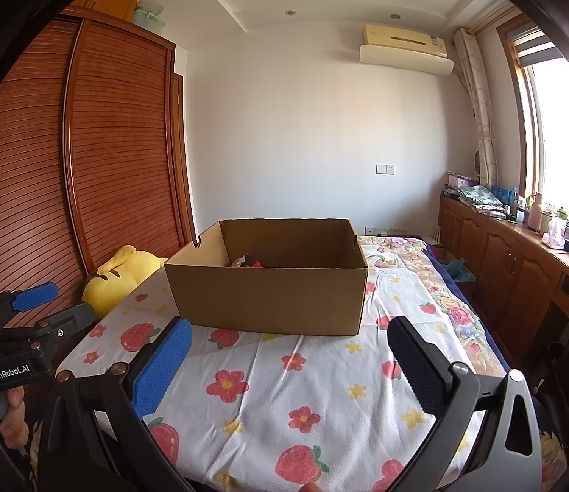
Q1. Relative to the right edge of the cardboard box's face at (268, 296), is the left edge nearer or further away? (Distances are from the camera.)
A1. further away

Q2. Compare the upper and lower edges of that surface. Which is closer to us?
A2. the upper edge

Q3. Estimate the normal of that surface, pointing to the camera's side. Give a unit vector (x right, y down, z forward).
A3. (-0.14, 0.42, -0.90)

